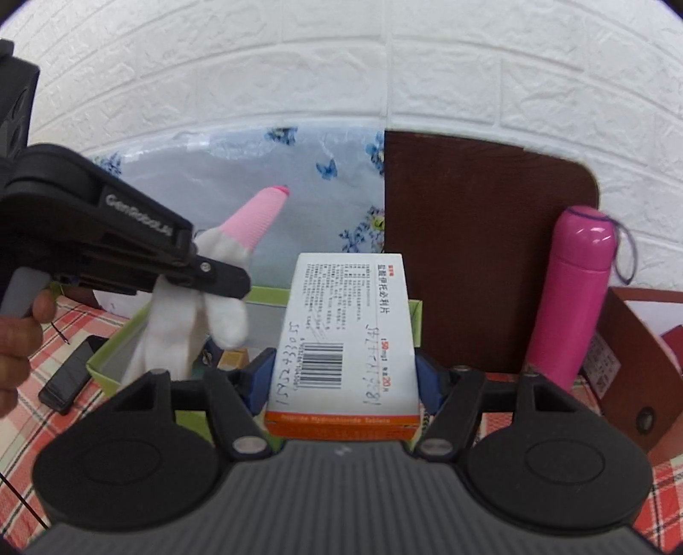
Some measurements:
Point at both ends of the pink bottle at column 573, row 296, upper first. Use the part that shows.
column 588, row 207 and column 546, row 383
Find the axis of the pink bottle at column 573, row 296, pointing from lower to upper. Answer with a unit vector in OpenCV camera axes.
(-0.05, -0.93, -0.37)
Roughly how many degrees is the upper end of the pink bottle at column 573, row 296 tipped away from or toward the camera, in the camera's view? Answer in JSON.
{"direction": "toward", "degrees": 23}
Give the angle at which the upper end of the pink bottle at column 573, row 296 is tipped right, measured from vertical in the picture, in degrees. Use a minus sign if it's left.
13
